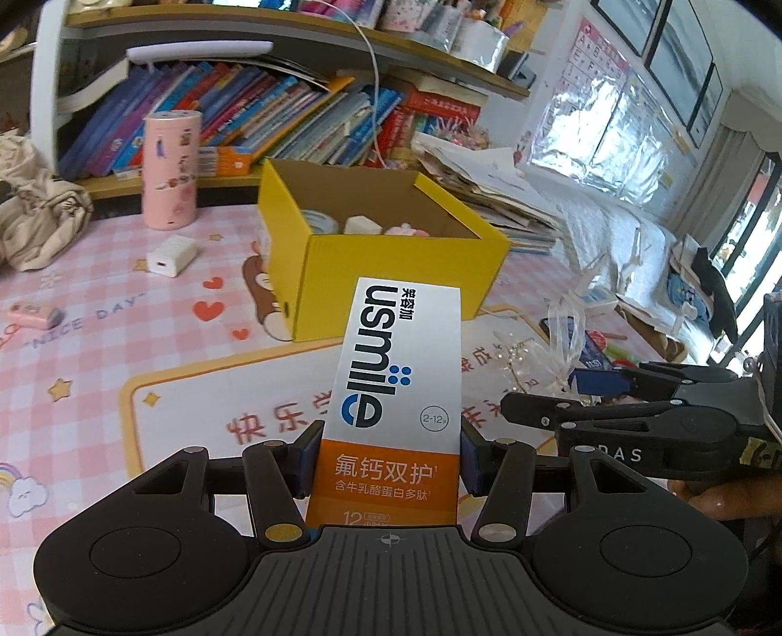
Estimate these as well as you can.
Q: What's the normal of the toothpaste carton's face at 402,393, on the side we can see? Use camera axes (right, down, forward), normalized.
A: [0.04, -0.65, -0.76]
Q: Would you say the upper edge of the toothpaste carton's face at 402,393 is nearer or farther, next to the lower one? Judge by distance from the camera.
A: Farther.
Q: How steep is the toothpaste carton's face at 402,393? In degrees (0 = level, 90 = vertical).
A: 18°.
